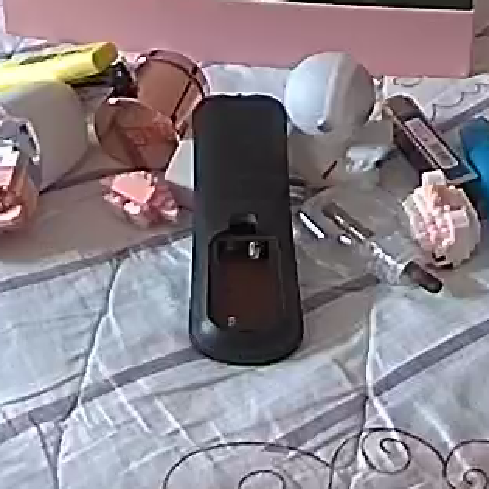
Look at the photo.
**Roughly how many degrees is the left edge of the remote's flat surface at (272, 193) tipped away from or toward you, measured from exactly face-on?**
6° toward me

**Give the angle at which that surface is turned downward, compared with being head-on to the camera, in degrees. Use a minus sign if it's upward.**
-39

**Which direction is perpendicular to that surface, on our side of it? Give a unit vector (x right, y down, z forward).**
(0.06, -0.58, -0.81)

